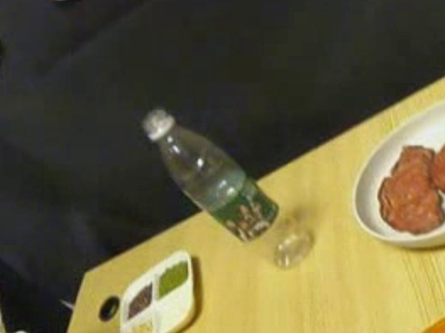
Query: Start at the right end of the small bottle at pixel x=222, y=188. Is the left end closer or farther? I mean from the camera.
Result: Closer.
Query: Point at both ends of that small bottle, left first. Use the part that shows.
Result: x=146, y=115 and x=306, y=255
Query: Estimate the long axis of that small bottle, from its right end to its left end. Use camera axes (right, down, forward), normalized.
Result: [-0.69, -0.68, -0.25]
